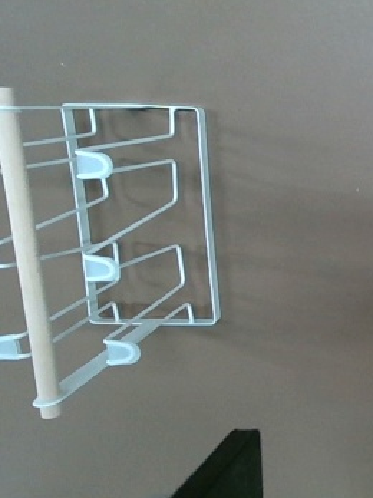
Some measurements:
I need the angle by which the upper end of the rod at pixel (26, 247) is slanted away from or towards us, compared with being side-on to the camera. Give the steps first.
Ends: upper (1, 88); lower (49, 401)
Axis, lower to upper (right, down, forward): x=-0.07, y=-0.95, z=-0.29
Result: Towards us by 16°
